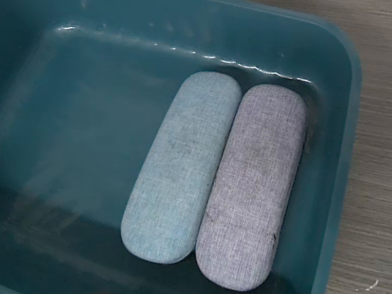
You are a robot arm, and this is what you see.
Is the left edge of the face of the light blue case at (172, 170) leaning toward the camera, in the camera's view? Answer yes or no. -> No
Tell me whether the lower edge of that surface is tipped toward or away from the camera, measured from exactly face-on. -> Toward
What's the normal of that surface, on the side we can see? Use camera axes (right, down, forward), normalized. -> (-0.34, -0.33, -0.88)
